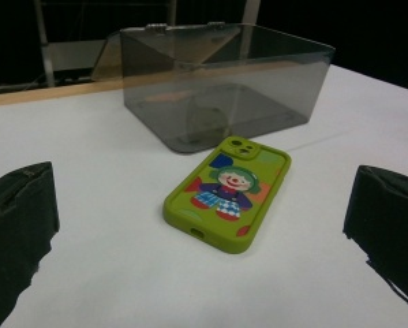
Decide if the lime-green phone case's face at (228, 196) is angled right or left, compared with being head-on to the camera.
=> Right
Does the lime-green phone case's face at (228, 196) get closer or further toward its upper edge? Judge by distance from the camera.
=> Further
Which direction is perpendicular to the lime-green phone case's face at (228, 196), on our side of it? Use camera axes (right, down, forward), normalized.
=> (0.12, -0.83, -0.55)
